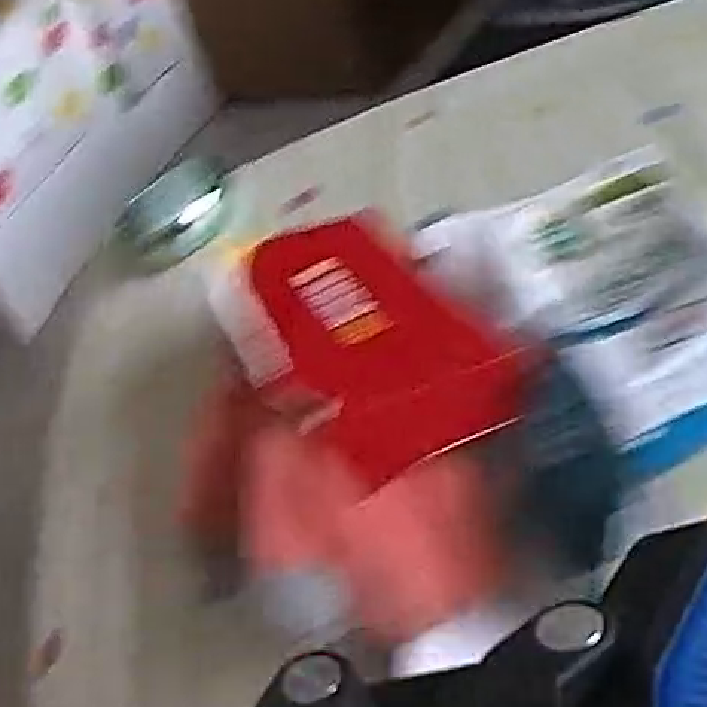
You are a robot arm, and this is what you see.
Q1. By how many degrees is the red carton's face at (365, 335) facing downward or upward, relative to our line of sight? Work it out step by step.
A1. Normal (right, down, forward): [-0.05, -0.86, -0.52]
Result: 60° up

